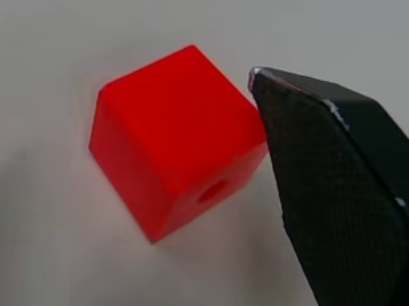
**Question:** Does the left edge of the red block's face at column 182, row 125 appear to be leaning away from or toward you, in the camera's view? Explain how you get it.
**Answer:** Normal (right, down, forward): x=0.22, y=-0.49, z=-0.85
Result: toward

